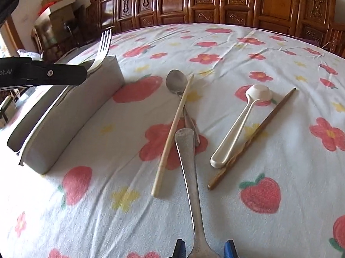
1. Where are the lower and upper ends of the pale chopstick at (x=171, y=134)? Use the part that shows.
(x=153, y=196) and (x=193, y=73)
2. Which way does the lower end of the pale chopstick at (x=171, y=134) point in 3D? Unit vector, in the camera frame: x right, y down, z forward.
(-0.22, 0.71, -0.67)
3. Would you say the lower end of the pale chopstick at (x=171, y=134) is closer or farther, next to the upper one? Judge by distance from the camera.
Closer.
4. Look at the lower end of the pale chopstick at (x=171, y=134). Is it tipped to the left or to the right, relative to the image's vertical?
Left.
